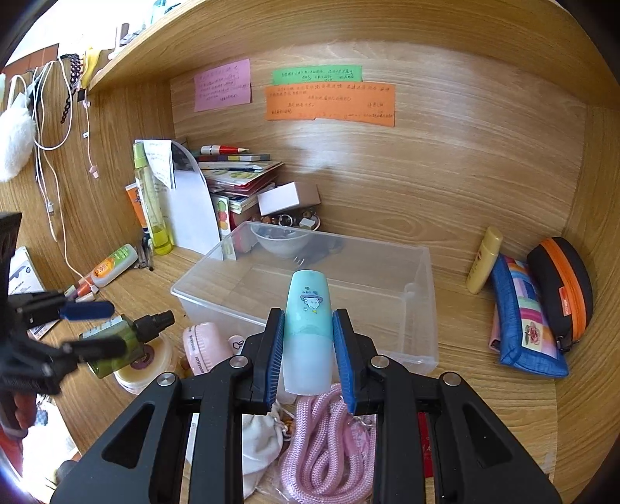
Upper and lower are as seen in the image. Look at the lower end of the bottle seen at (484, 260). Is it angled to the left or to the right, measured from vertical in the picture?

Left.

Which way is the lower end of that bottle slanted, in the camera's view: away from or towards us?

Away.

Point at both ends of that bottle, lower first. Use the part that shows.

(470, 292) and (496, 228)

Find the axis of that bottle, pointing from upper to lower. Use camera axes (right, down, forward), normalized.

(0.03, 0.83, 0.55)

